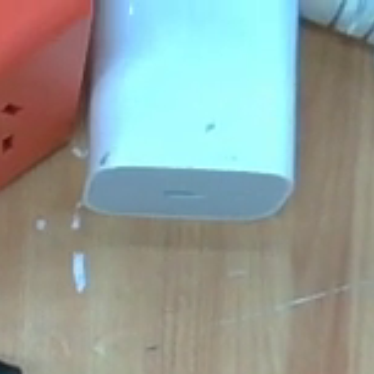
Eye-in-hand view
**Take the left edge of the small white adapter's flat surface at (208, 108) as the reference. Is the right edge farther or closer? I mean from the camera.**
Farther.

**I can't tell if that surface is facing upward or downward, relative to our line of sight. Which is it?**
Up.

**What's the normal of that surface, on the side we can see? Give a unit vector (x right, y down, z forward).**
x=0.19, y=-0.38, z=-0.91

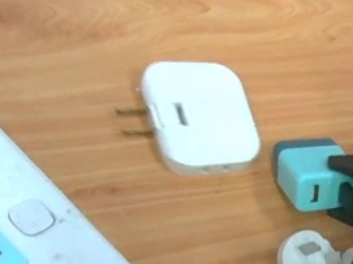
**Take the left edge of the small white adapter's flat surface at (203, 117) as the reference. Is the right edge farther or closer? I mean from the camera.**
Farther.

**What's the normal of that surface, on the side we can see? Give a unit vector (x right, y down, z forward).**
x=0.15, y=-0.46, z=-0.88

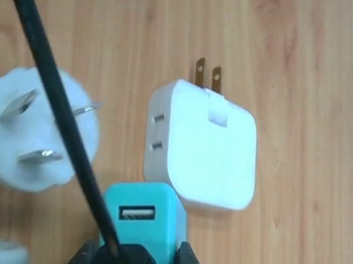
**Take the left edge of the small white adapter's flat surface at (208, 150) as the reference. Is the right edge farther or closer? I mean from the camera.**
Farther.

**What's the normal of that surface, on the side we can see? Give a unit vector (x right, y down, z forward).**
x=0.71, y=-0.20, z=-0.67

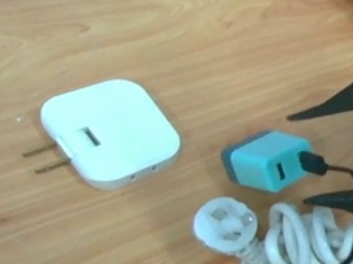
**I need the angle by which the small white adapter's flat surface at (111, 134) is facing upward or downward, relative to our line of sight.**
Up by 26°.

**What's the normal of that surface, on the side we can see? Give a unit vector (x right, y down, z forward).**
x=0.03, y=-0.44, z=-0.90

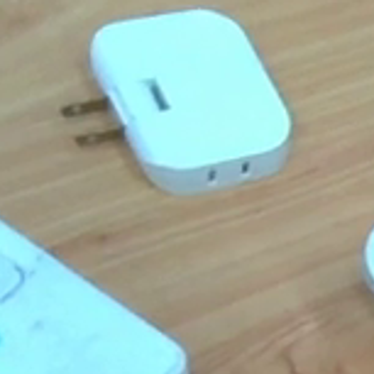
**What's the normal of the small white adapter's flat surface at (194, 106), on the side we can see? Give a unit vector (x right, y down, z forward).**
x=-0.04, y=-0.58, z=-0.81

